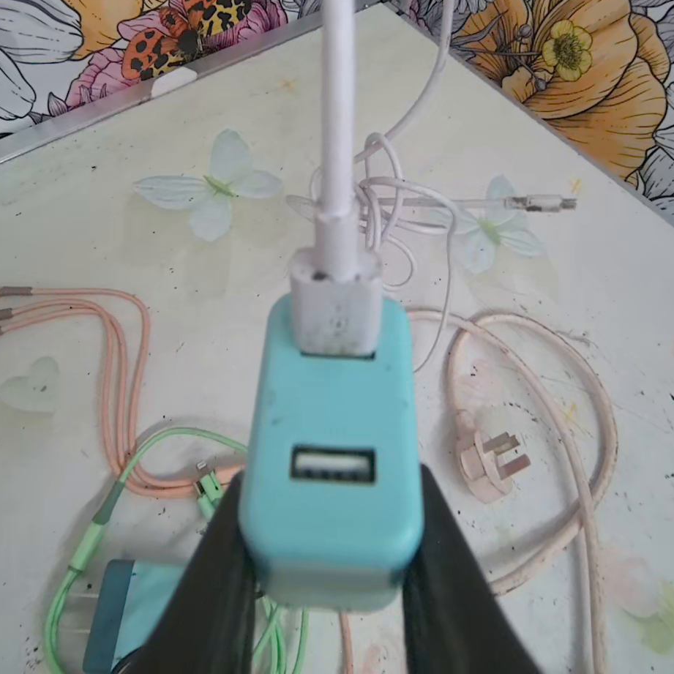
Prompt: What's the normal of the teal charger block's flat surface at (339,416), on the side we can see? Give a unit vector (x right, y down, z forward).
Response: x=0.02, y=-0.45, z=-0.89

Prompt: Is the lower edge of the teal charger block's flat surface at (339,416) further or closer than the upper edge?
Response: Closer

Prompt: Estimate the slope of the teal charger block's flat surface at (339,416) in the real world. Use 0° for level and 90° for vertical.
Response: 10°

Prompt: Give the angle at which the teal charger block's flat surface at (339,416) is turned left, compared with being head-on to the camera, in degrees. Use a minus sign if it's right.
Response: -2

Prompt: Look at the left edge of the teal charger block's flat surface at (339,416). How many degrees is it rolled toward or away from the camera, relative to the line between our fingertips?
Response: 0°

